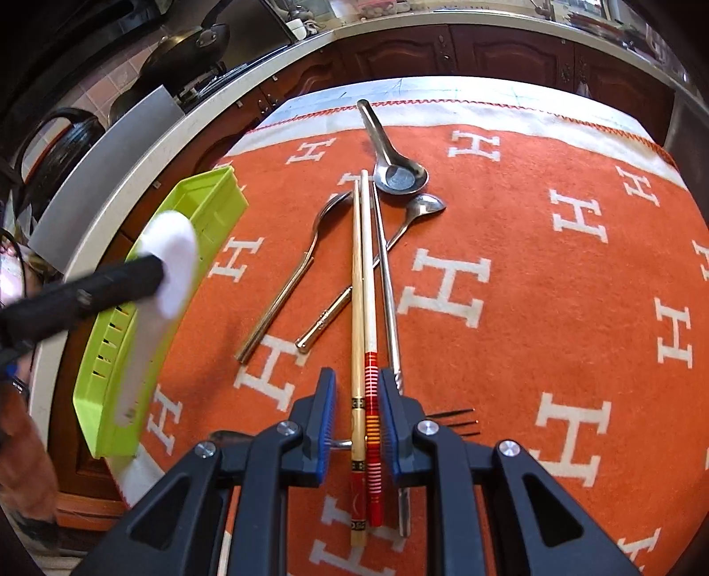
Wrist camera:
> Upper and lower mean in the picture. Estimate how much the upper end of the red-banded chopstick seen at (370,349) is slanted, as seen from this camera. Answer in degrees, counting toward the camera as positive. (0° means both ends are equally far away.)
-30
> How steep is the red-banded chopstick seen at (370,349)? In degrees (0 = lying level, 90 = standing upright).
0 deg
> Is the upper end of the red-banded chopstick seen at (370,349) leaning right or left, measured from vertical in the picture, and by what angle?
left by 2 deg
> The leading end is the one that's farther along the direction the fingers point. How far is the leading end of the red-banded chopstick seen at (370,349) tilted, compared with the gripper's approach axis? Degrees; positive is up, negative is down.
47
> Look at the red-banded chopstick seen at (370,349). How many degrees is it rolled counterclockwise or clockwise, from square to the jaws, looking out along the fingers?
0 deg
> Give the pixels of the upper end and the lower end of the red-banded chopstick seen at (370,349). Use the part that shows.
(363,170) and (373,527)
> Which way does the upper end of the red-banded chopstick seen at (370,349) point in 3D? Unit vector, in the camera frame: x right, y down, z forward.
x=0.00, y=-0.85, z=0.52
